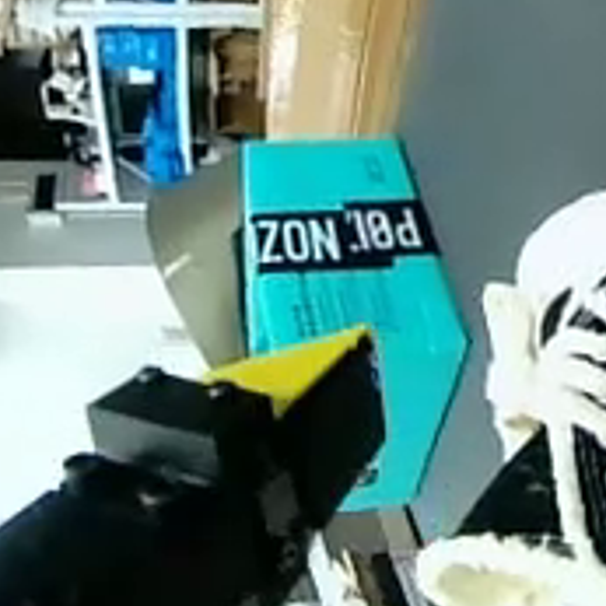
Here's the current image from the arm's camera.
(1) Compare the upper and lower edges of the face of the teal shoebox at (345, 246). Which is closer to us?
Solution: Lower.
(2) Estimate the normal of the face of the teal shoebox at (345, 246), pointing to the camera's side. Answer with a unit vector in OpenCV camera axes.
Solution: [0.06, -0.56, -0.83]
